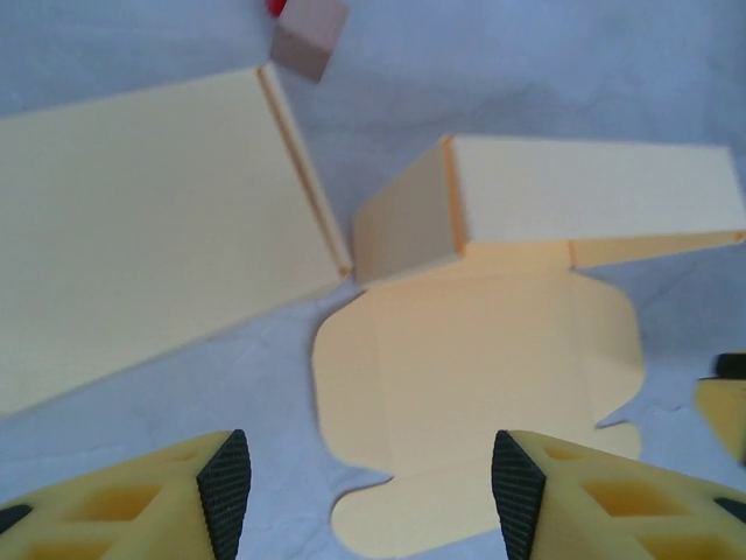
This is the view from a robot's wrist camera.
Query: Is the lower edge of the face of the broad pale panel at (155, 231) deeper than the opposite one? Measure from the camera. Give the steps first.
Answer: Normal (right, down, forward): [0.35, -0.14, -0.93]
Result: No.
